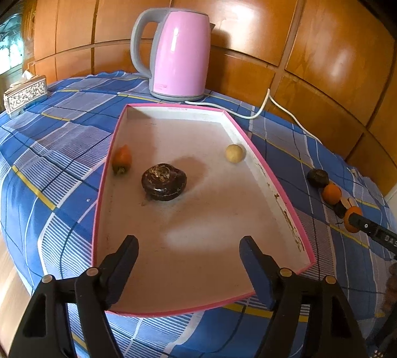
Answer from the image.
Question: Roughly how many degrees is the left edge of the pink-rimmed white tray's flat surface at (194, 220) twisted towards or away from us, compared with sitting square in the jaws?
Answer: 8° towards

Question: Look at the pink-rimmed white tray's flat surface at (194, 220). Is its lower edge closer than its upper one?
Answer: Yes

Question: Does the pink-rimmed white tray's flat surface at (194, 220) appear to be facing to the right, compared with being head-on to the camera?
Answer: Yes

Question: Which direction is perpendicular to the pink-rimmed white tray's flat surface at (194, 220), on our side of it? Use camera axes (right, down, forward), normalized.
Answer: (0.20, -0.69, -0.70)

